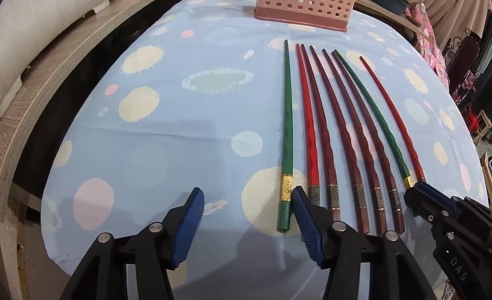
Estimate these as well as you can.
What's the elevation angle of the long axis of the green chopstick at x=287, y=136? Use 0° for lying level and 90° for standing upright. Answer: 0°
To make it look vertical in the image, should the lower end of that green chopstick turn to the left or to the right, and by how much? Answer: turn it to the right by 1°
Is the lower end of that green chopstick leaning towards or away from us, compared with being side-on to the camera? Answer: towards us
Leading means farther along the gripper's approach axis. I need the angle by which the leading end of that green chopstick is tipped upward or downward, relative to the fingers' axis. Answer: upward by 42°
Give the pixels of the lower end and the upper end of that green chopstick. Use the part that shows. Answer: x=282, y=232 and x=285, y=39
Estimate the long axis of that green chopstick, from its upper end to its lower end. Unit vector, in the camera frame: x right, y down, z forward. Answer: [-0.14, 0.86, -0.49]
